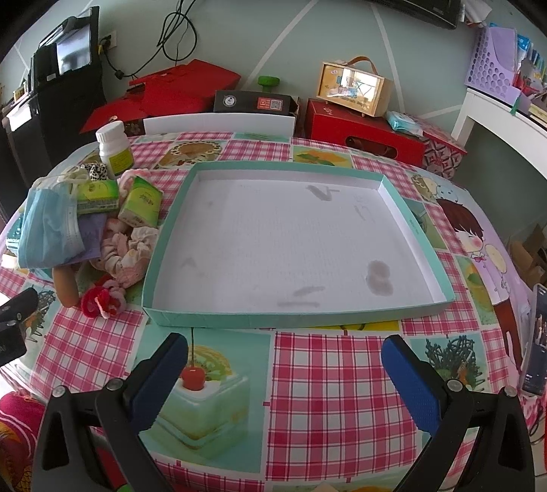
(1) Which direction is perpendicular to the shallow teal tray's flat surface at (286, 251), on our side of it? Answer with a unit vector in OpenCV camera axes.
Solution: [0.07, -0.67, -0.74]
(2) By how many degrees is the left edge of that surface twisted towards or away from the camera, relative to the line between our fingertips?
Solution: 5 degrees towards
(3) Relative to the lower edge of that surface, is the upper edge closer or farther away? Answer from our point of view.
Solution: farther away
